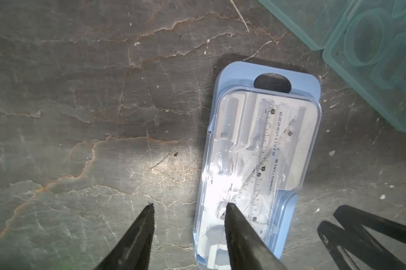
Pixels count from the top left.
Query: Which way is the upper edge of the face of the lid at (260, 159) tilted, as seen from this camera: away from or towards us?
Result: Towards us.
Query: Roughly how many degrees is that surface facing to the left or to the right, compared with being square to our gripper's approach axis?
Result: 5 degrees to the right.
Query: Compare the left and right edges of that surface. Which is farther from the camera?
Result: The right edge.
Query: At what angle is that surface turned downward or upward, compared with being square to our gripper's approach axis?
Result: 13 degrees upward.
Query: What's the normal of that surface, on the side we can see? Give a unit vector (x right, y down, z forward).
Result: x=0.18, y=0.27, z=-0.95
